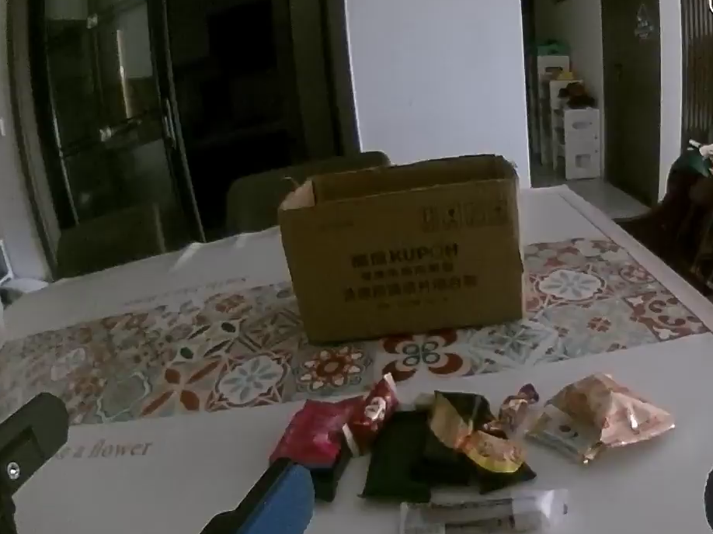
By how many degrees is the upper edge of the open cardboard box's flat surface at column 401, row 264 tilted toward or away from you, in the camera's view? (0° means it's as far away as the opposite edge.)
24 degrees toward me

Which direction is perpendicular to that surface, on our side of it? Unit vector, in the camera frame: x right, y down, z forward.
(-0.14, 0.41, -0.90)

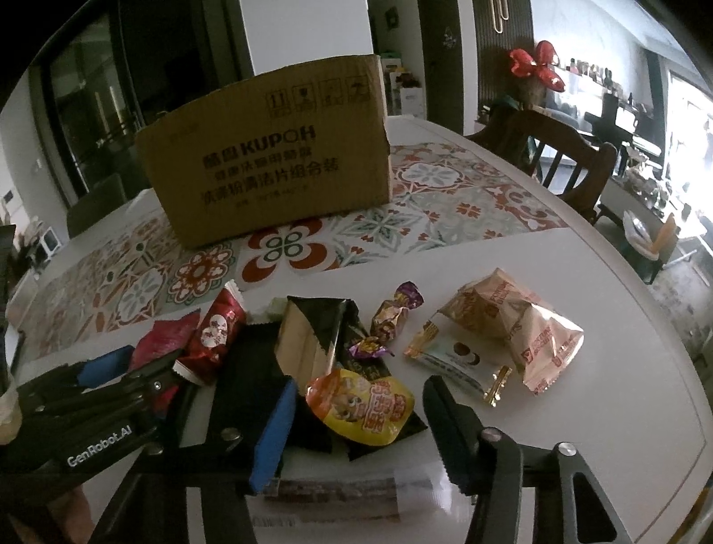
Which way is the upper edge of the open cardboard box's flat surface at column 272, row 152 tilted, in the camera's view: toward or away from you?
Toward me

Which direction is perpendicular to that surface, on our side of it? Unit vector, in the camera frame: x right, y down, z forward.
(0.12, 0.67, -0.73)

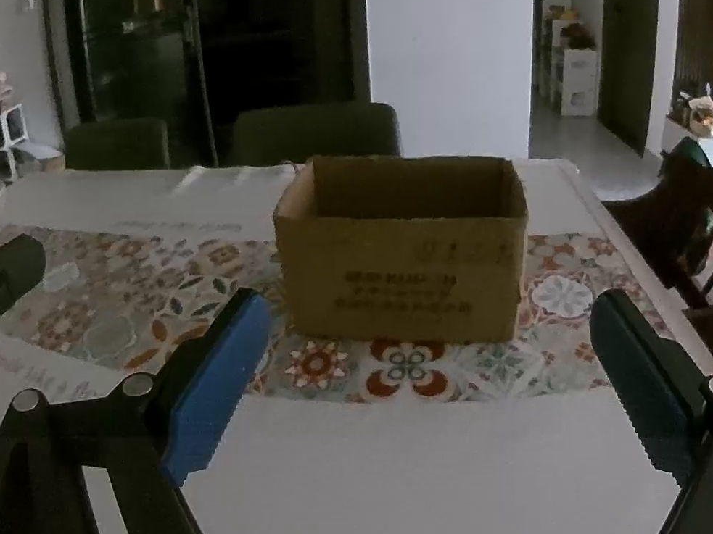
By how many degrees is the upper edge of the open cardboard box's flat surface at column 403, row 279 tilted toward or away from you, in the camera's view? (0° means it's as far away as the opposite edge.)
38 degrees toward me

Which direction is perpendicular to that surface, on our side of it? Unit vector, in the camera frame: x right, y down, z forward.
(-0.19, 0.59, -0.78)

